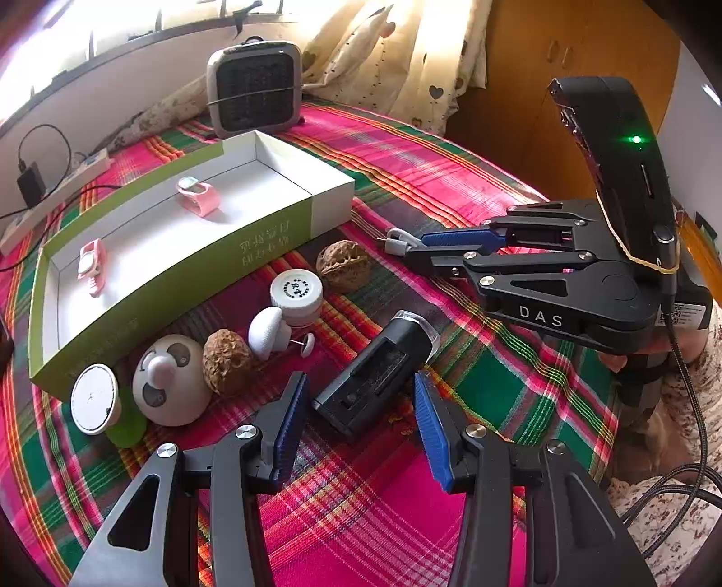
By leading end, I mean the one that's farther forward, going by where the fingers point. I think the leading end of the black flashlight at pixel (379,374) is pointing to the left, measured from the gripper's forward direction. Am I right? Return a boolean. False
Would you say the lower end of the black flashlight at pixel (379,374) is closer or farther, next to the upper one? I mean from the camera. Closer.
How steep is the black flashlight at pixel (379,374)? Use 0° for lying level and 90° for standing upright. 5 degrees.
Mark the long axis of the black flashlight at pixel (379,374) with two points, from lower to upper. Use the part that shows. (330,425) and (426,320)
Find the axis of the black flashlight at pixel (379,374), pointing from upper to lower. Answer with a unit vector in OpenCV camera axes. [-0.66, 0.59, -0.45]
